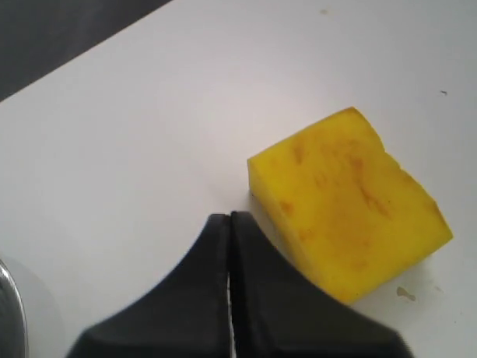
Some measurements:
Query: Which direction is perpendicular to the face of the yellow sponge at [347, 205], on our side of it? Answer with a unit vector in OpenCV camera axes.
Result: x=-0.05, y=-0.38, z=-0.92
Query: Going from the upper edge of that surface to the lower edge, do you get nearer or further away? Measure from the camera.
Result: nearer
